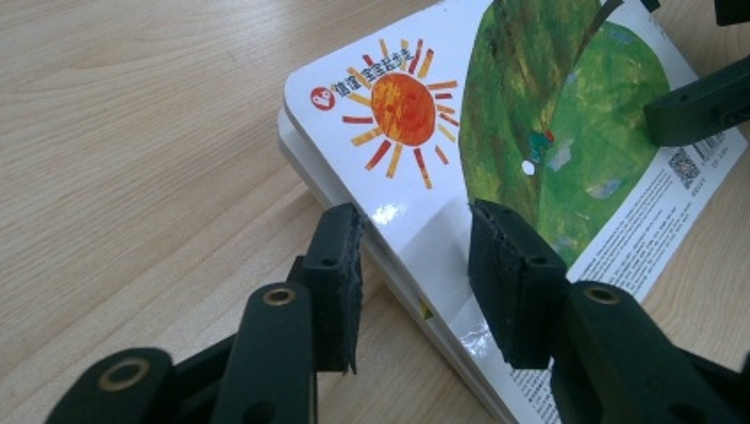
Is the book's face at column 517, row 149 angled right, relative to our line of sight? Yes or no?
yes
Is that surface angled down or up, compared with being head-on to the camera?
up
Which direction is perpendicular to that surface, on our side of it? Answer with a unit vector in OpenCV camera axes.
[0.40, -0.15, -0.91]
